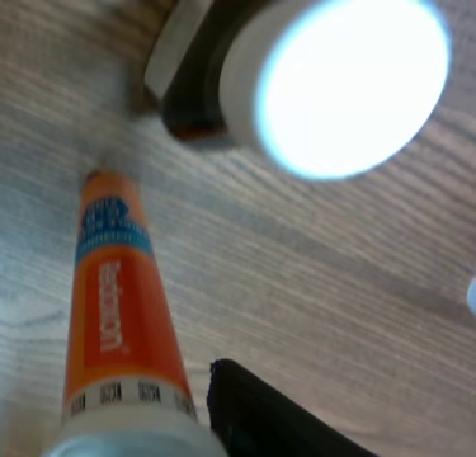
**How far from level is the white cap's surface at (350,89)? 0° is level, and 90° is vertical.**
0 degrees

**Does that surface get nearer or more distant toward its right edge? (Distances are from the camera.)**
More distant

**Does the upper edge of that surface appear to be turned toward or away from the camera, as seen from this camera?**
Toward

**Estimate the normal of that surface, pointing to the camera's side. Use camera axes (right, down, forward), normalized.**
[0.29, 0.44, -0.85]

